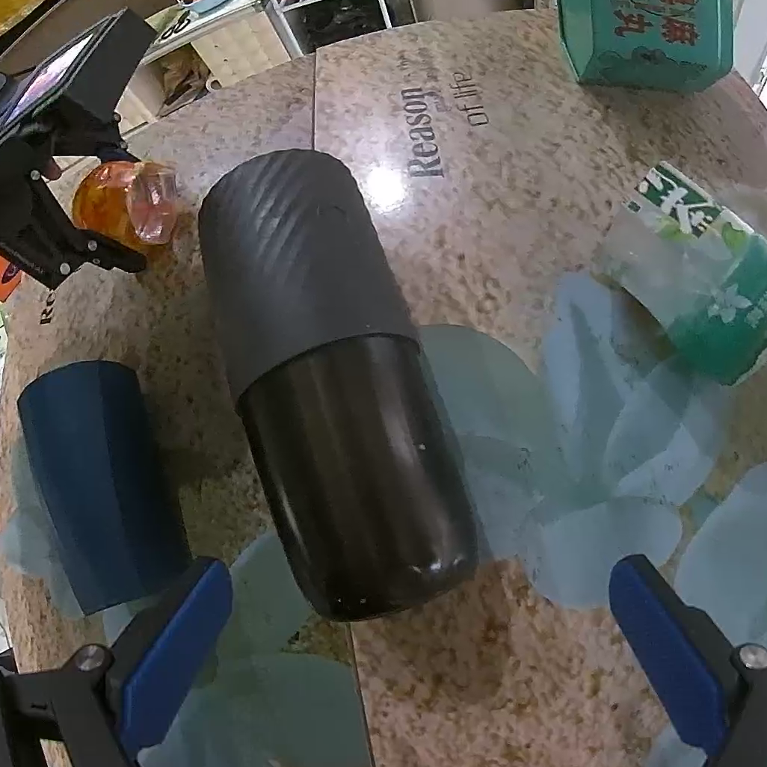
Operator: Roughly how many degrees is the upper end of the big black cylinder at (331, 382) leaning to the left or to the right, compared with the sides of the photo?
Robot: 18 deg left
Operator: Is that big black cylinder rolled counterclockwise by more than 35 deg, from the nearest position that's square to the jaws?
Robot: no
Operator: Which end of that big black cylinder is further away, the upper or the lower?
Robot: upper
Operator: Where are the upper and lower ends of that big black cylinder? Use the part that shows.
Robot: (263, 155) and (412, 606)
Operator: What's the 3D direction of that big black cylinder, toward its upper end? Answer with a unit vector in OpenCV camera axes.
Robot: x=-0.33, y=-0.92, z=0.22
